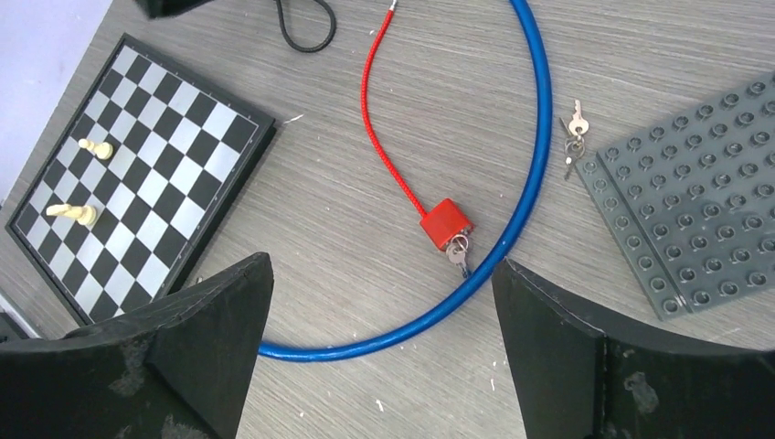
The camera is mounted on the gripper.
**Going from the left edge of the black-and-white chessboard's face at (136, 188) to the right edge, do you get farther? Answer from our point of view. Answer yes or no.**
No

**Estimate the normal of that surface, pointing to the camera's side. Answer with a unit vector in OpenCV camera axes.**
x=-0.35, y=-0.21, z=-0.91

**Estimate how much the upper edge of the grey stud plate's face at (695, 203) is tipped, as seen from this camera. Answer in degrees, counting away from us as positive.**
16

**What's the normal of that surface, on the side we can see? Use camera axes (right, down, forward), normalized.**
x=-0.37, y=-0.23, z=-0.90

